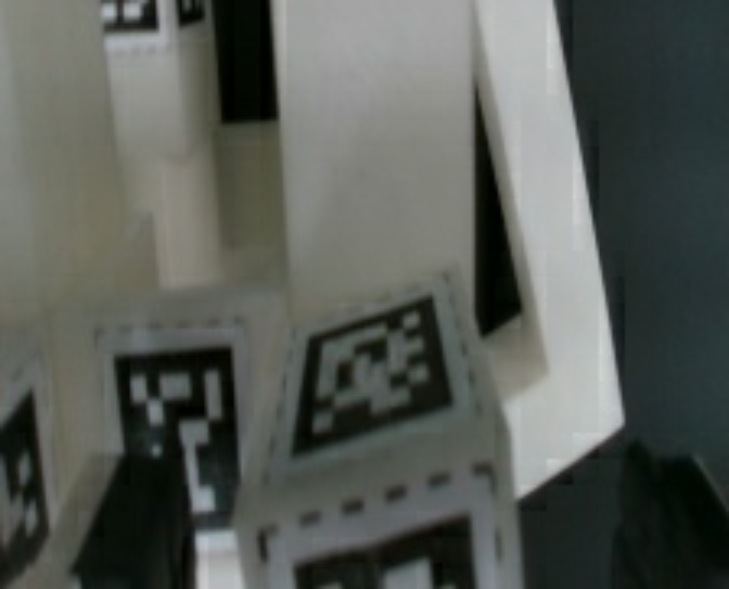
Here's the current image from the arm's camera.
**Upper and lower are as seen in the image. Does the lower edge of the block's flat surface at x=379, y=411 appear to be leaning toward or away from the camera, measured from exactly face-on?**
Toward

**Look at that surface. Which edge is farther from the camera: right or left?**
Left

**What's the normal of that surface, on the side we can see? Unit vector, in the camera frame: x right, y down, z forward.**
[-0.18, -0.91, -0.37]

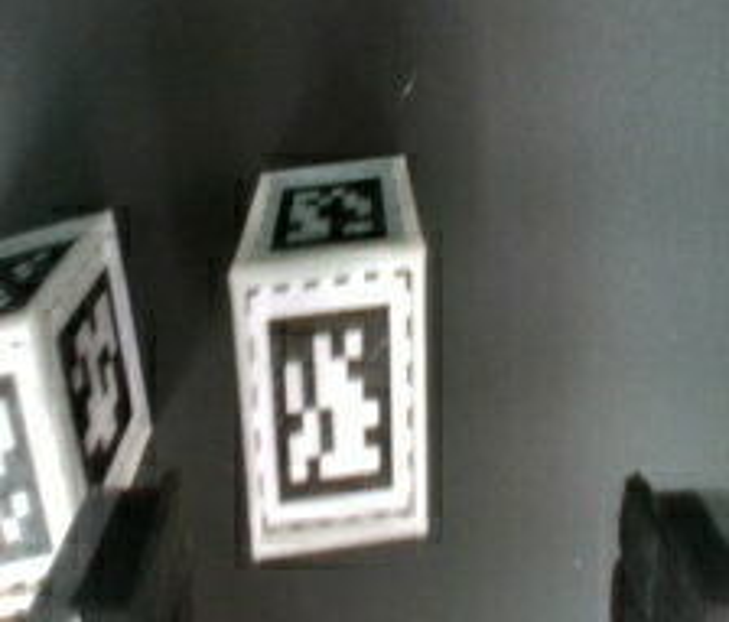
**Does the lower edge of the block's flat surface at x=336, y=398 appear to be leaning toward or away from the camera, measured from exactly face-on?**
Away

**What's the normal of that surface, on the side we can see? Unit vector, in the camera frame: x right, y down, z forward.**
[0.04, 0.40, -0.91]

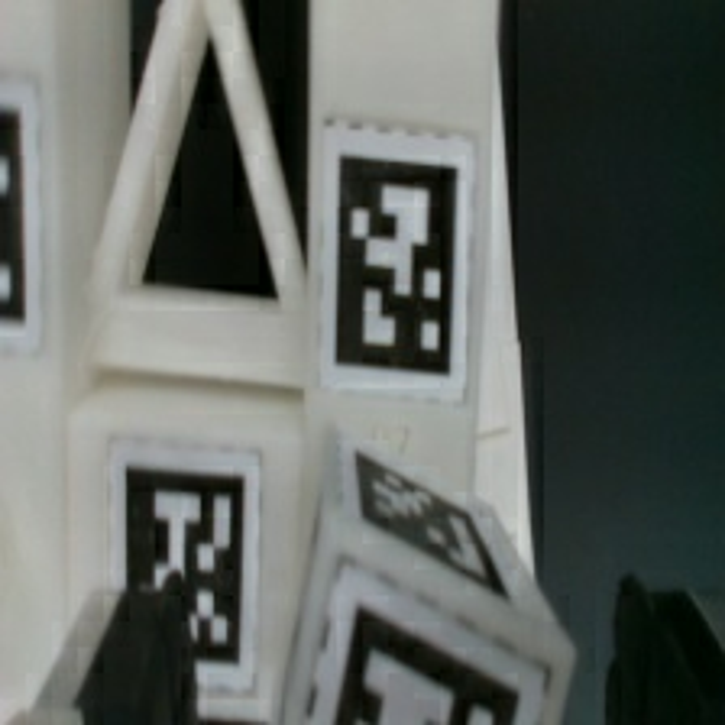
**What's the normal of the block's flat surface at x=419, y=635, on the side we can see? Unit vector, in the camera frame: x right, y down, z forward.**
[0.07, 0.15, -0.99]

